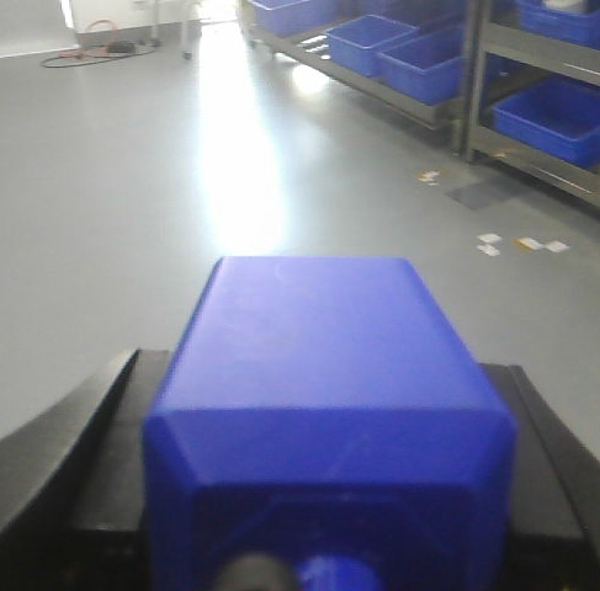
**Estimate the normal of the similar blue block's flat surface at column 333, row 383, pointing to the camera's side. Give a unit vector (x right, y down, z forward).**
[0.01, -0.89, -0.45]

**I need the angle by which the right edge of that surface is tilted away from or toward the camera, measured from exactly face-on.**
away by 4°

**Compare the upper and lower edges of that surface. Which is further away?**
upper

